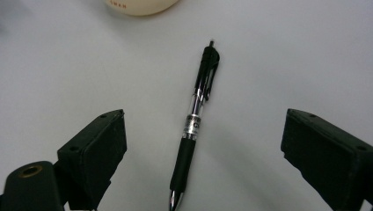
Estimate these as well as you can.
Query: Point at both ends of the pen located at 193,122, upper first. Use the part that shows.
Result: 214,40 and 170,210
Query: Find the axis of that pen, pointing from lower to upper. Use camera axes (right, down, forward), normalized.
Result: (0.25, -0.91, 0.33)
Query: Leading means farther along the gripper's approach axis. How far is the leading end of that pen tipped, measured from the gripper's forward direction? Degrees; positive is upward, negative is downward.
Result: 52
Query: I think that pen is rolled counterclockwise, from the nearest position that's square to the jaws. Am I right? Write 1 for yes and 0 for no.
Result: 0
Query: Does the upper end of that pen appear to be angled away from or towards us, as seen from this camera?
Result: Away
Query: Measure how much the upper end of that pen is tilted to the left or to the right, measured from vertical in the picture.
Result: Right by 15 degrees
